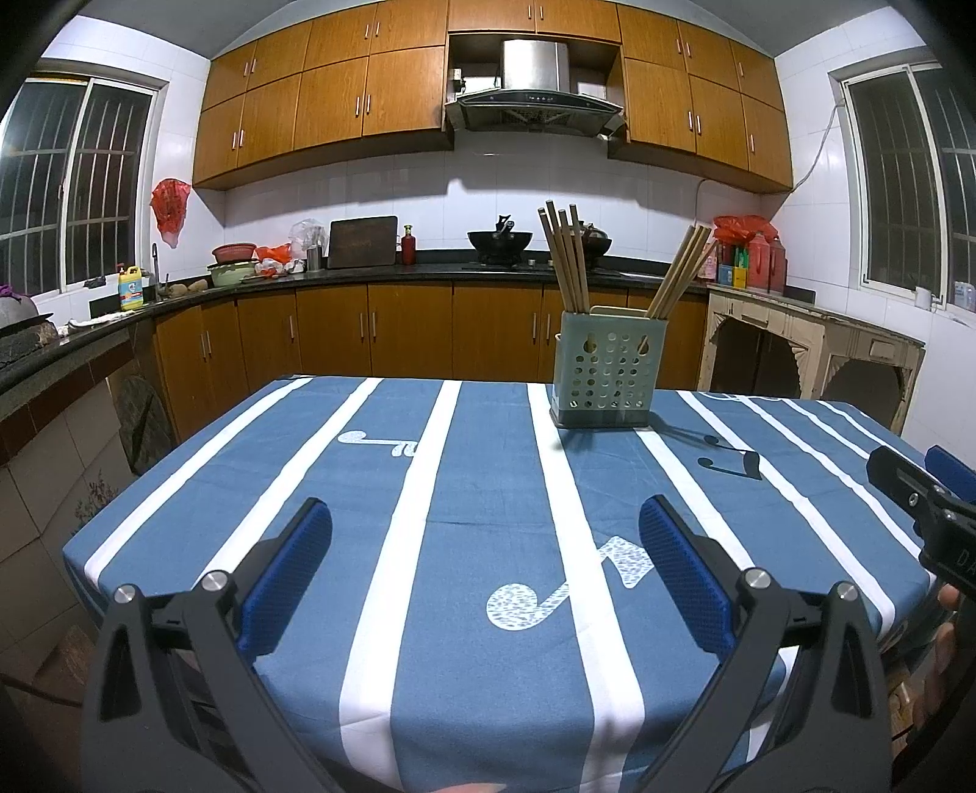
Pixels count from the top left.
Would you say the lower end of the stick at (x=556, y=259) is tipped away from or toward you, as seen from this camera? Away
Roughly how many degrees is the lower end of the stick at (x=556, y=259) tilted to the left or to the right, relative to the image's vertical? Right by 16°
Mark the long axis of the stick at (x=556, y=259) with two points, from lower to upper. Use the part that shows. (x=570, y=312) and (x=540, y=207)
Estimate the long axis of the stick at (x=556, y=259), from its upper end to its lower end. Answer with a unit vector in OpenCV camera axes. (0.33, 0.71, 0.62)
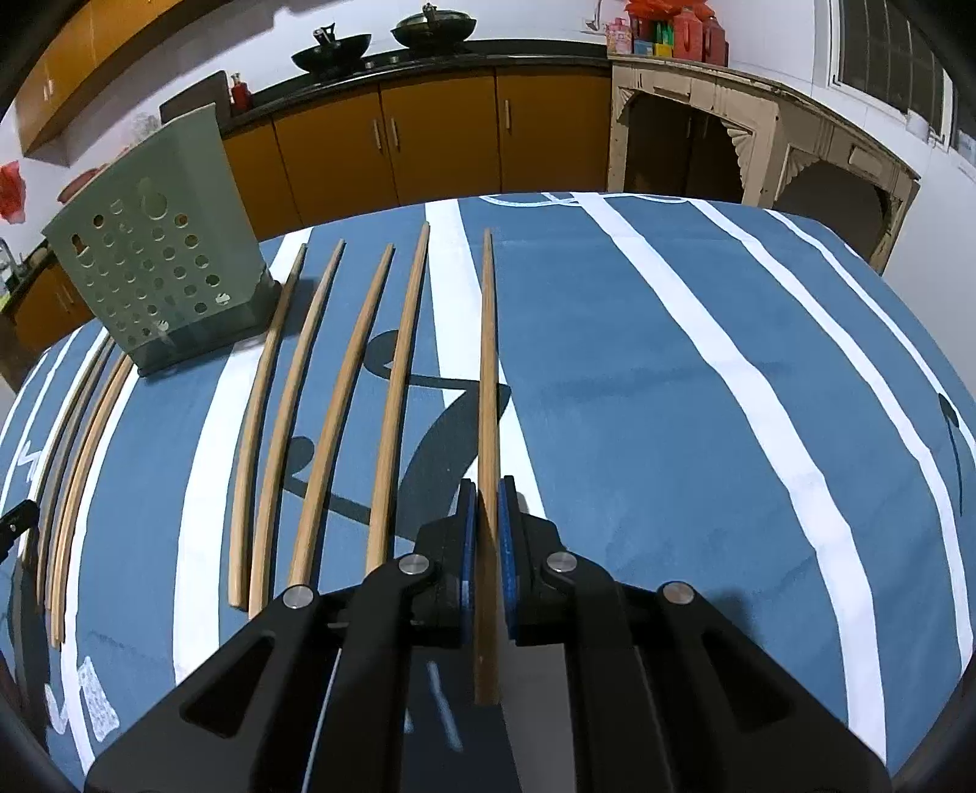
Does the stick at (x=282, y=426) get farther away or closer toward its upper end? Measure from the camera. Farther away
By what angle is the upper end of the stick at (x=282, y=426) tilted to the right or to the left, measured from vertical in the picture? Right by 13°
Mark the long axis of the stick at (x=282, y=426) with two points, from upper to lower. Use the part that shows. (x=343, y=240) and (x=257, y=618)
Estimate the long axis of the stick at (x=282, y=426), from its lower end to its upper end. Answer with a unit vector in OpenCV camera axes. (-0.12, -0.77, 0.62)
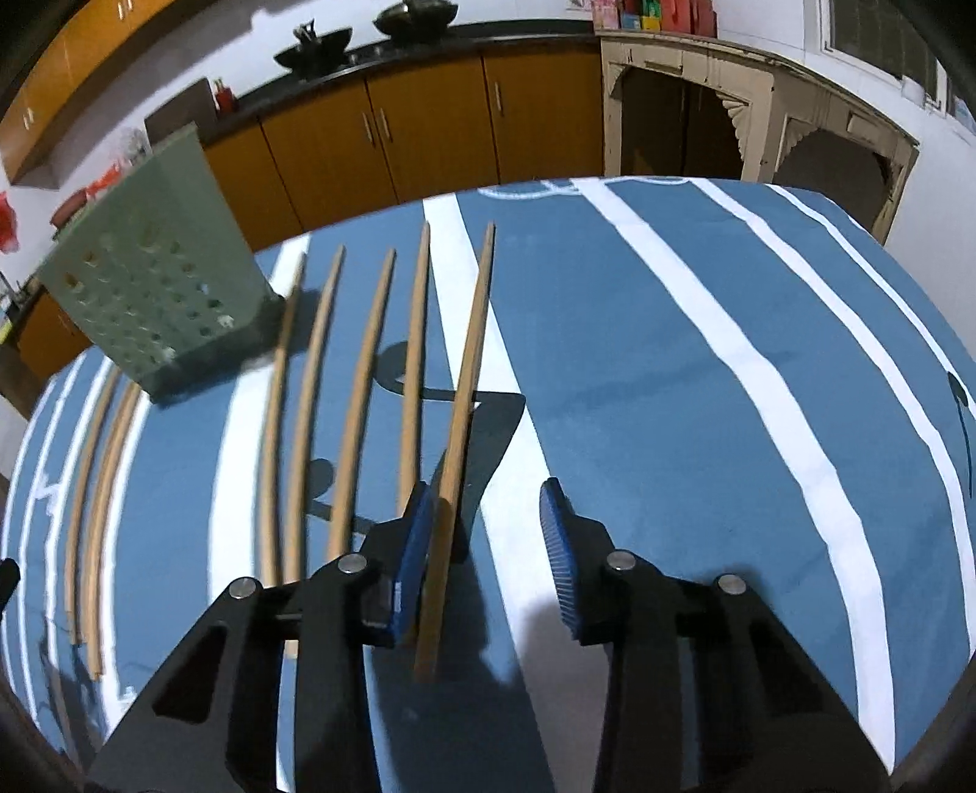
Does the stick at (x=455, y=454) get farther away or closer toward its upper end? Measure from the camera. Farther away
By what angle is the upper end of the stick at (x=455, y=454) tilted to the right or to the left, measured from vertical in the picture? Right by 9°
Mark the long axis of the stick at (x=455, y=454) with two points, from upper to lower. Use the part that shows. (x=494, y=223) and (x=422, y=682)
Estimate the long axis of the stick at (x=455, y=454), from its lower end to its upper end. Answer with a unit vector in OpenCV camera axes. (0.09, -0.80, 0.59)
